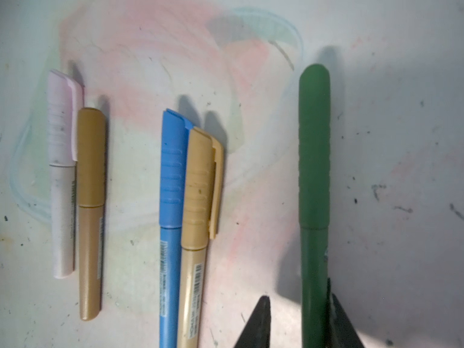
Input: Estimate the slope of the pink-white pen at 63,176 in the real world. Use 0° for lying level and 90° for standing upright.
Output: 2°.
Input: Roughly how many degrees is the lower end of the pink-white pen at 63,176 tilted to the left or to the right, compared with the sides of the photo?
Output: 0°.
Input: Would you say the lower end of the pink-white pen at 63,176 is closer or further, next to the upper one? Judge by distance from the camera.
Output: Further.
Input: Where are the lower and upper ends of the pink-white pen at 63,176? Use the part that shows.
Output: 63,278 and 62,72
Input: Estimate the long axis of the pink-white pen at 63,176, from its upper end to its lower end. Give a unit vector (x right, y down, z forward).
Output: (-0.16, 0.97, 0.17)
